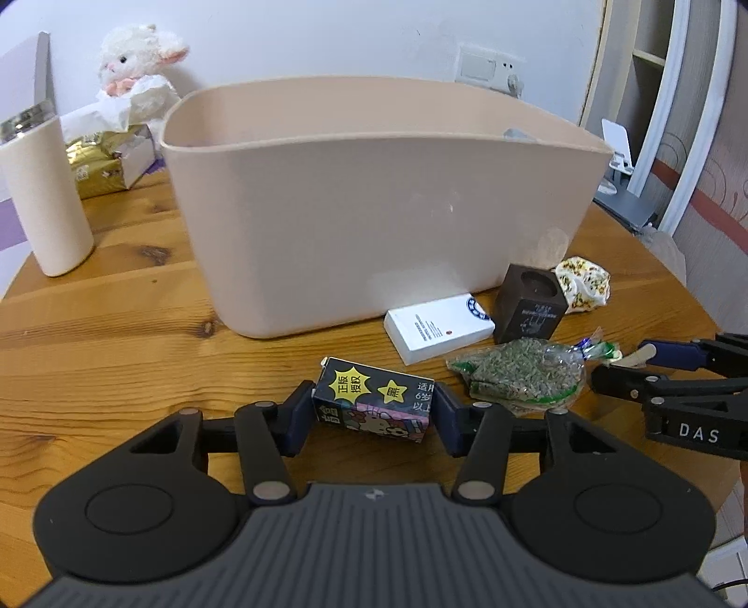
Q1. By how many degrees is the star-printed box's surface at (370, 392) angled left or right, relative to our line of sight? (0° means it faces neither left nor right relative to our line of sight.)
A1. 0 degrees

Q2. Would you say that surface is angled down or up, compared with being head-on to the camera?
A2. up

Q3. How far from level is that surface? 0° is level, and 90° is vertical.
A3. 5 degrees

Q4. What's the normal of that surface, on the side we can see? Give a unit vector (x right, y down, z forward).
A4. (0.01, -0.68, -0.73)

